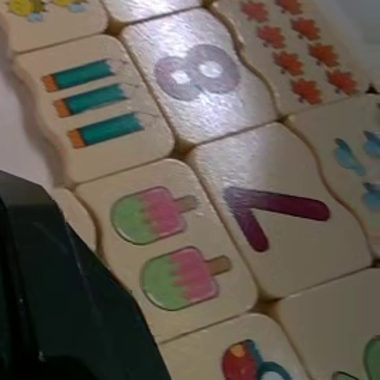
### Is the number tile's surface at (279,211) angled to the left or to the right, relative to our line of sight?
right

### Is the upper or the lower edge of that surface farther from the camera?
upper

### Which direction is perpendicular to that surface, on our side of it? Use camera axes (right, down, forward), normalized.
x=0.42, y=-0.35, z=-0.84

